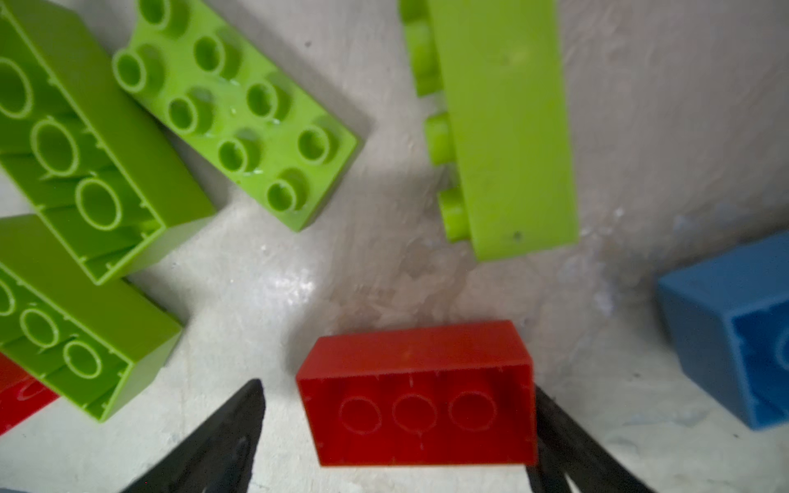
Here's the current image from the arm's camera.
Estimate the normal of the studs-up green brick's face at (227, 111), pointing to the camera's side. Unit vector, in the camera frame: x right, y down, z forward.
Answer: (-0.11, 0.26, -0.96)
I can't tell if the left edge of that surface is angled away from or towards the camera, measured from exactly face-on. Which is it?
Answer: away
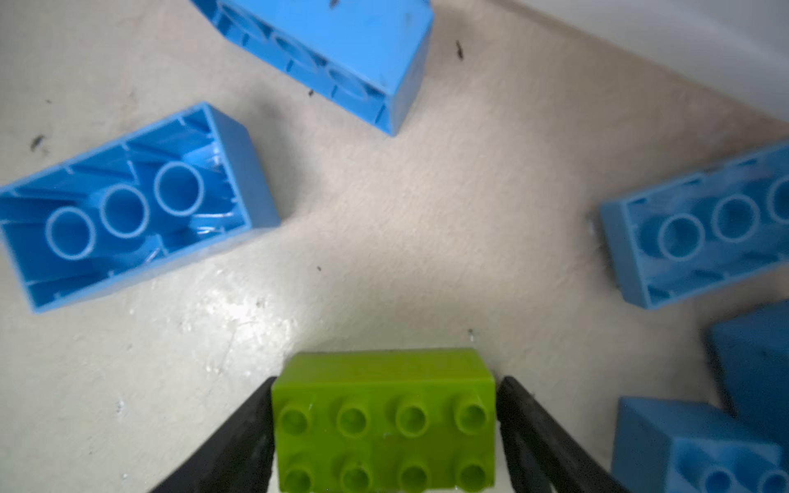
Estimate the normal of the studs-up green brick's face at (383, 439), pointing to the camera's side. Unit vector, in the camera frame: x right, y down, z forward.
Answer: (0.02, 0.04, -1.00)
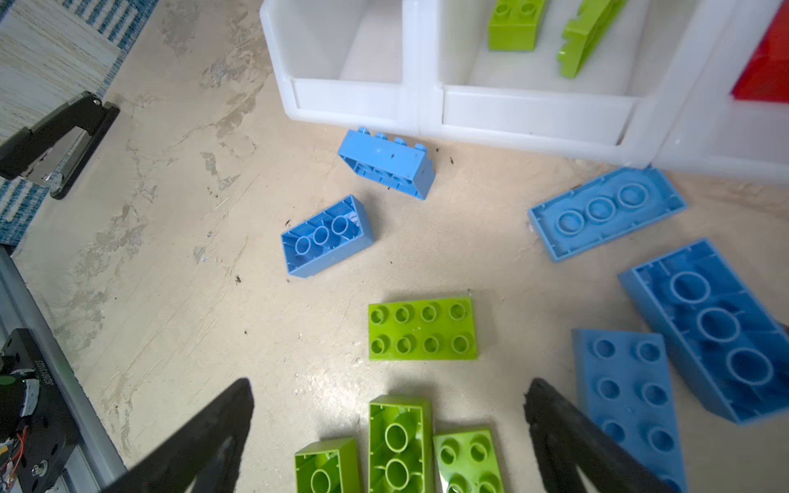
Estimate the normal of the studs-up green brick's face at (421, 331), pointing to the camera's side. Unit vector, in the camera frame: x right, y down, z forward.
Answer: (-0.32, -0.23, -0.92)
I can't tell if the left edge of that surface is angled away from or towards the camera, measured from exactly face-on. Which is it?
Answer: away
